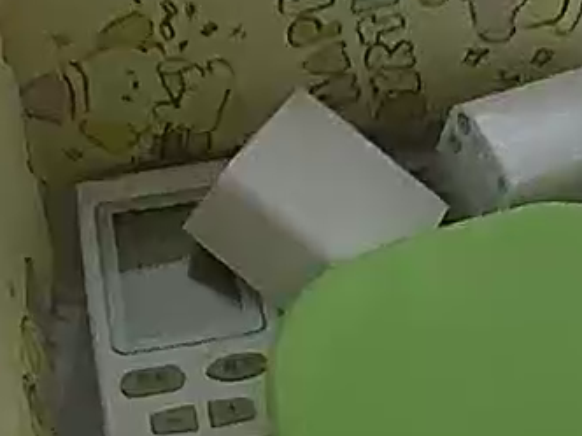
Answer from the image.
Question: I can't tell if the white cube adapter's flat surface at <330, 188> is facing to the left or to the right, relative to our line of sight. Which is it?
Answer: to the right

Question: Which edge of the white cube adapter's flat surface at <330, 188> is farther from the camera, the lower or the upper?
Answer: the upper edge

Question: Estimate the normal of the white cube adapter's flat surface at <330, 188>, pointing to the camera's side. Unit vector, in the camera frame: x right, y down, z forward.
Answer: (0.40, -0.51, -0.76)

